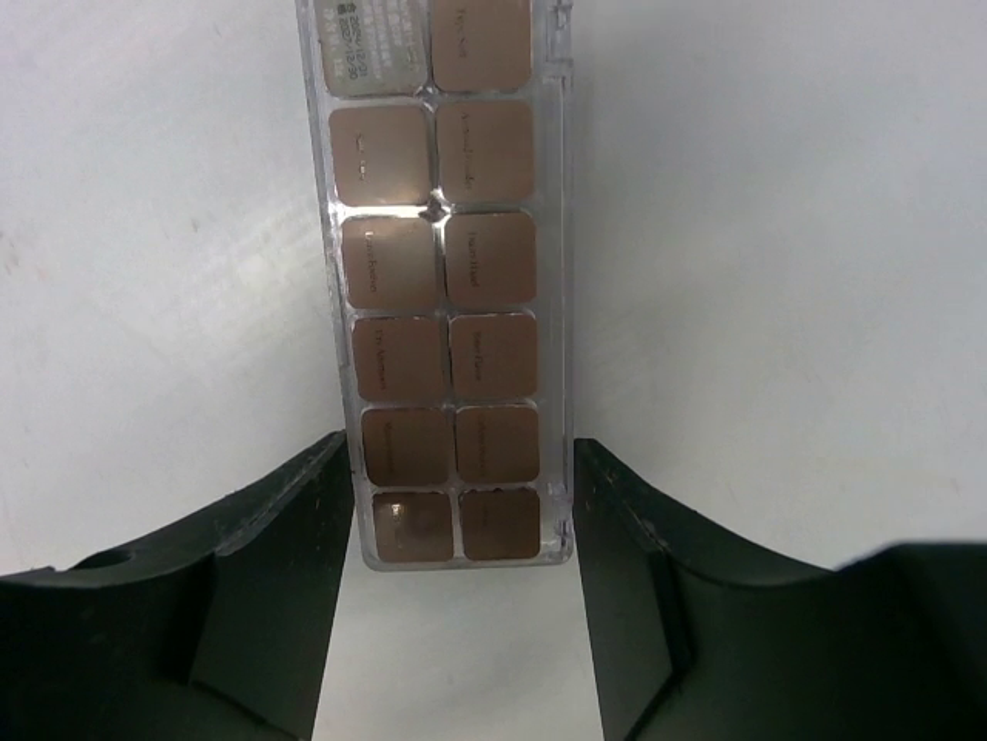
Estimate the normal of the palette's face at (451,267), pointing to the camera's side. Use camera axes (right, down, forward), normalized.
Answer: (0.05, 0.31, -0.95)
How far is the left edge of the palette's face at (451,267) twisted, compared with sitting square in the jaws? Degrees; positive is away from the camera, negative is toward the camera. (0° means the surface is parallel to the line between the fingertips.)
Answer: -3
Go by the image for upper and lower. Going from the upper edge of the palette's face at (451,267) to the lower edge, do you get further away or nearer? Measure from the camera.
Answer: further away
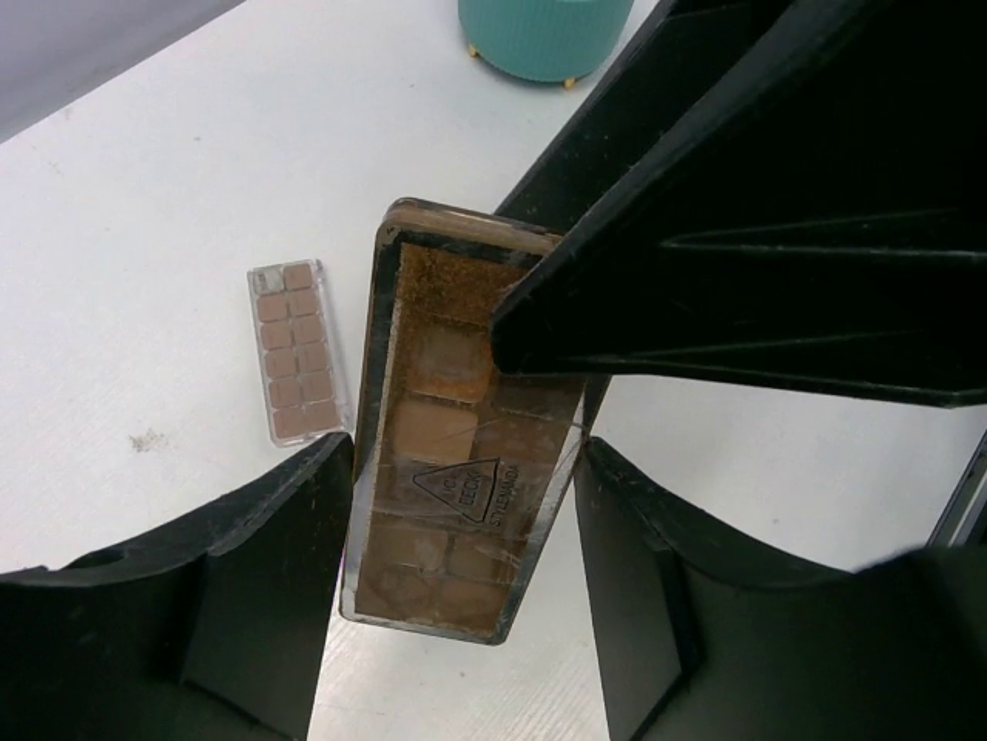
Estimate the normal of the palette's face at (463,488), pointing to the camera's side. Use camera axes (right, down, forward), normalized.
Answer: (-0.01, 0.43, -0.90)
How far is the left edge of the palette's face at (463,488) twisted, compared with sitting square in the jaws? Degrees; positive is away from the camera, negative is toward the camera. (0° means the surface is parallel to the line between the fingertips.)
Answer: 1
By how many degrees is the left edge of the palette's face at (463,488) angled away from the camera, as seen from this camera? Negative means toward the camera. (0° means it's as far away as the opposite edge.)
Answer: 4
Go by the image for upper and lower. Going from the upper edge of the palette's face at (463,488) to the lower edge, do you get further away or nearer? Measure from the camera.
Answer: further away
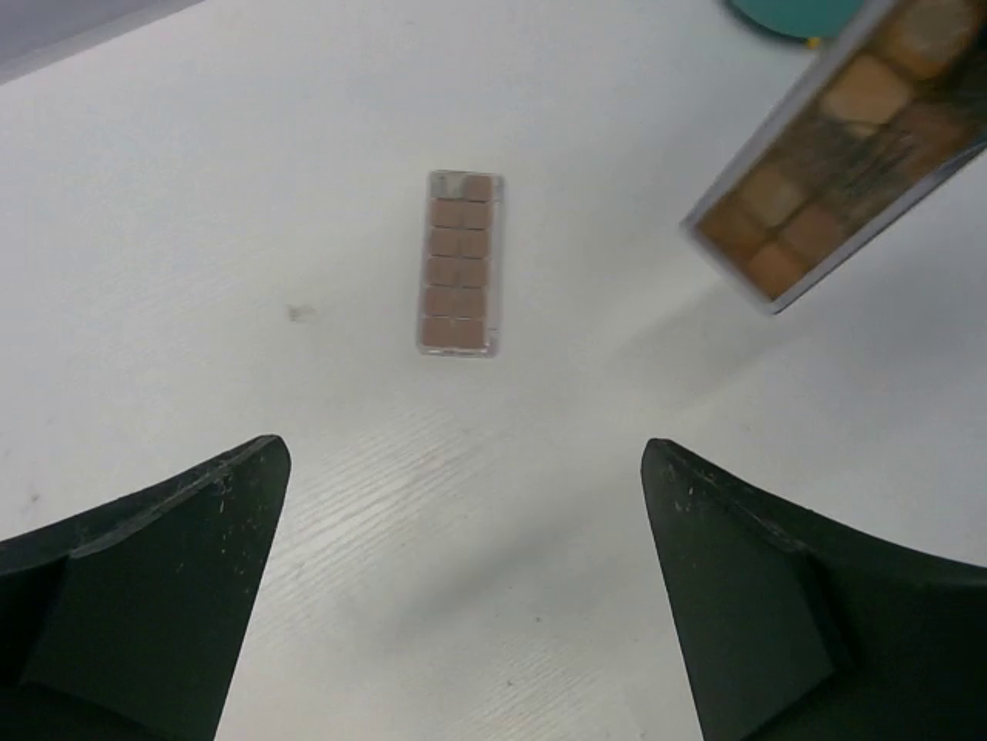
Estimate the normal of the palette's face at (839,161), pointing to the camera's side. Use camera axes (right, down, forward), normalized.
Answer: (-0.75, 0.43, -0.50)
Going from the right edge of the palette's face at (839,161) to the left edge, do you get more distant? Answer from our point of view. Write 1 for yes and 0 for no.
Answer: 1
